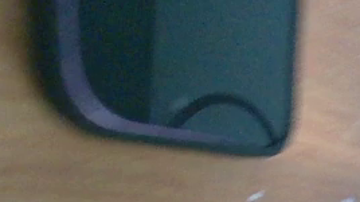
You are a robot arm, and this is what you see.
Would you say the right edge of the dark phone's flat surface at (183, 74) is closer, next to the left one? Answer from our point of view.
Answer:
No
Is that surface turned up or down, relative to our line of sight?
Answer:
Up
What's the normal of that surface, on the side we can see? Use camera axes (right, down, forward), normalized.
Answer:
[0.65, -0.09, -0.76]
